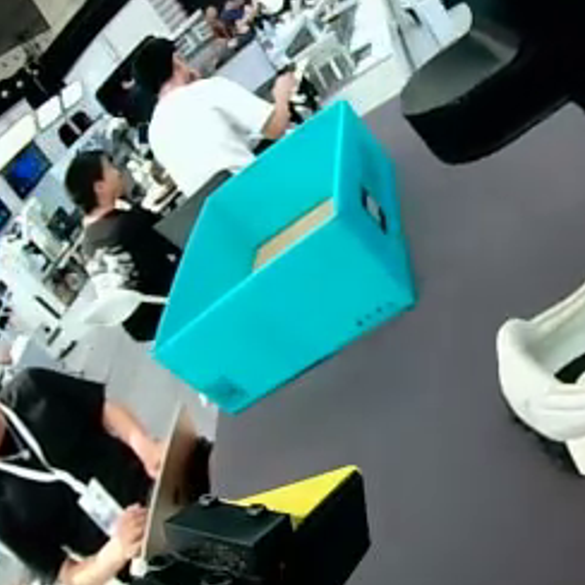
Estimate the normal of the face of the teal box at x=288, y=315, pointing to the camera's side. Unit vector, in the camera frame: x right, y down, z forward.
[-0.04, 0.64, -0.77]
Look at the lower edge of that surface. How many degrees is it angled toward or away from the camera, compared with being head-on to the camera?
42° away from the camera.
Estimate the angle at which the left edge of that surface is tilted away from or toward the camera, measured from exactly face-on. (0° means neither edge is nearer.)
3° away from the camera.
